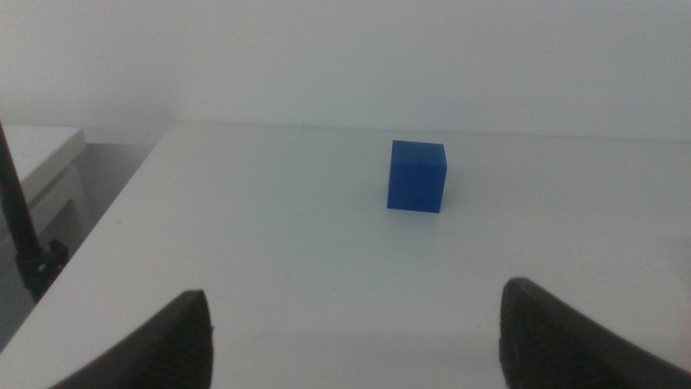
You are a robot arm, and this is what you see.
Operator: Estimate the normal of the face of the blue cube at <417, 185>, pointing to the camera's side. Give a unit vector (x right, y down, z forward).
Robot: [-0.12, 0.60, -0.79]
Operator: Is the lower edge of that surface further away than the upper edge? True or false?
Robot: True
